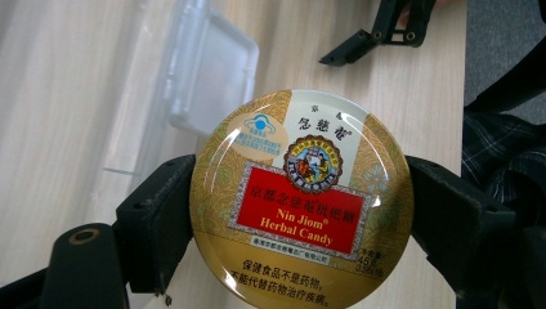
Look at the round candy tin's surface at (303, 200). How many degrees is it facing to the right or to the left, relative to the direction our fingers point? 0°
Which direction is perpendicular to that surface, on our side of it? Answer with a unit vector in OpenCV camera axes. [0.01, -0.03, -1.00]
